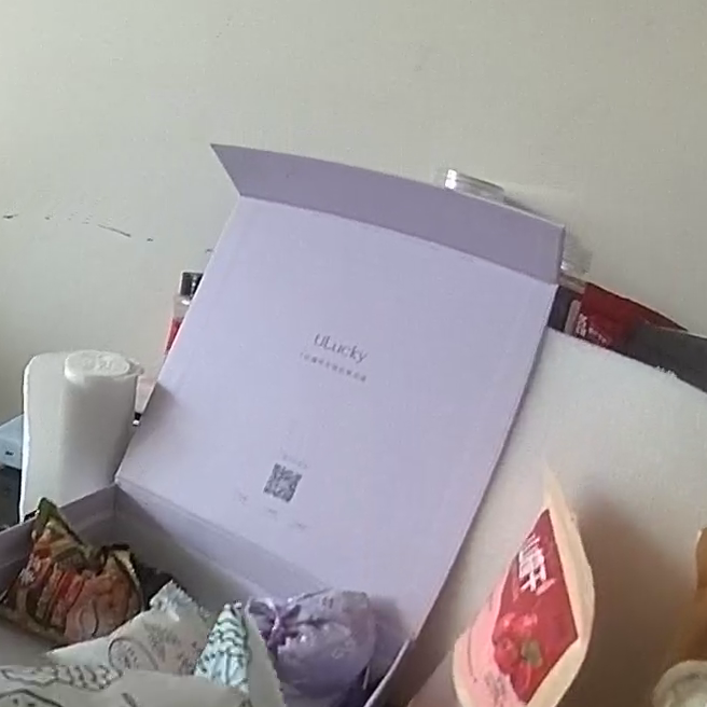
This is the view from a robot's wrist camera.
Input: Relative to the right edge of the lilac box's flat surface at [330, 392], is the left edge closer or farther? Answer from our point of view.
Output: farther
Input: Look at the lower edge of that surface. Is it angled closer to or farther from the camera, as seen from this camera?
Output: closer
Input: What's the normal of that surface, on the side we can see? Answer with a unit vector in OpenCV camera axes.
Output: [-0.22, -0.33, -0.92]
